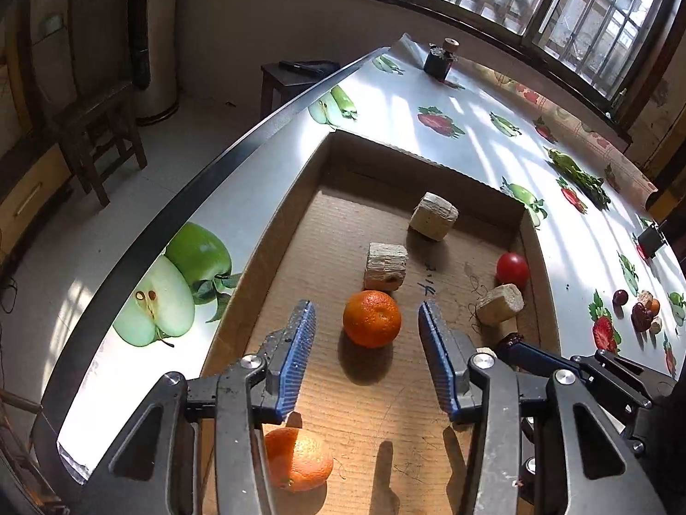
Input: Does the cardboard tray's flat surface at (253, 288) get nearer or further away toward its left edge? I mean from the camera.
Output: nearer
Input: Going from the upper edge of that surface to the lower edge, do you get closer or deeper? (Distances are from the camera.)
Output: deeper
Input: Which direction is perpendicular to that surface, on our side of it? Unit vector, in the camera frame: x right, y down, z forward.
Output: (0.97, 0.19, -0.13)
